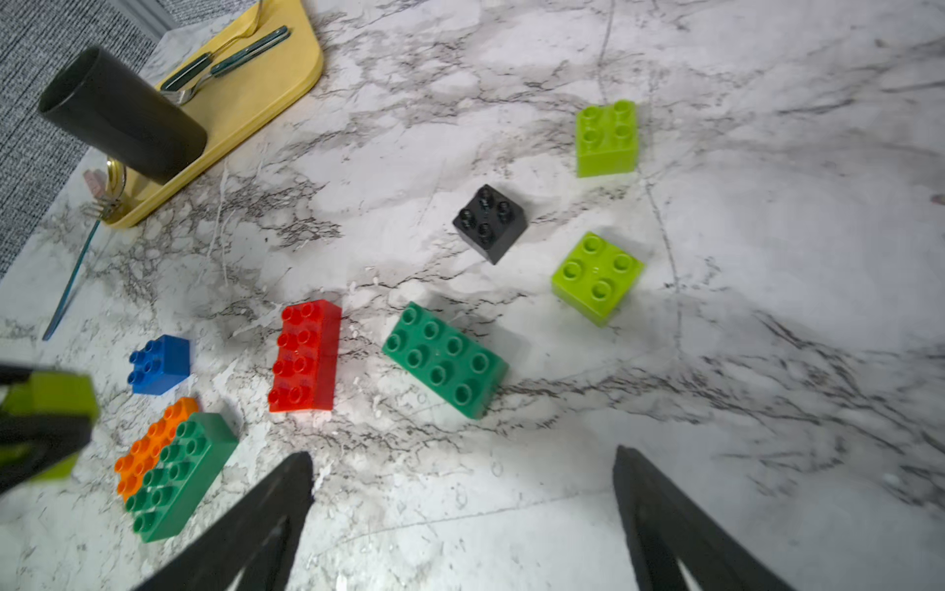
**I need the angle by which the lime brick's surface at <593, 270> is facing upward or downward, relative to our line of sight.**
25° upward

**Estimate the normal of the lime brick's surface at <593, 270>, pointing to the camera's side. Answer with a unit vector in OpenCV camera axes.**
(-0.31, -0.36, -0.88)

